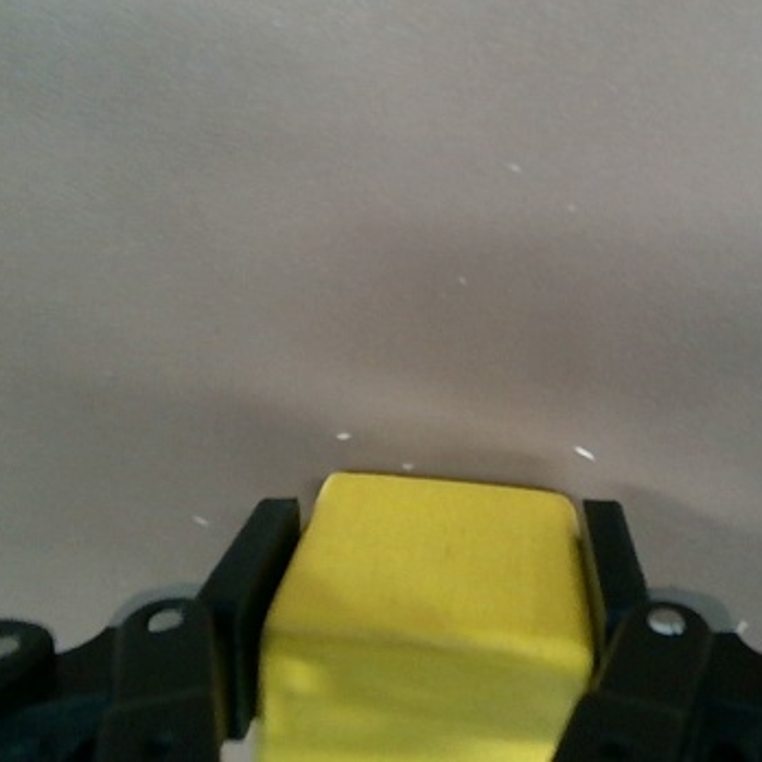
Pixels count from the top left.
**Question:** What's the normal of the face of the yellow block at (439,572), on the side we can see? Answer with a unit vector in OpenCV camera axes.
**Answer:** [0.08, -0.92, -0.38]

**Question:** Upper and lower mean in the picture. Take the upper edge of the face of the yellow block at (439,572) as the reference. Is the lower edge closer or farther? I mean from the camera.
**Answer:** Closer.

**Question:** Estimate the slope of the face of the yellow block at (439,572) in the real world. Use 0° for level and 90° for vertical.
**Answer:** 89 degrees.

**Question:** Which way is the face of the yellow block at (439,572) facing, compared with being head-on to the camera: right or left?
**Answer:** Right.

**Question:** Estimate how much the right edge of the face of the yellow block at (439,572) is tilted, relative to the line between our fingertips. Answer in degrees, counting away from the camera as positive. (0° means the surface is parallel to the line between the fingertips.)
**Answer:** 8

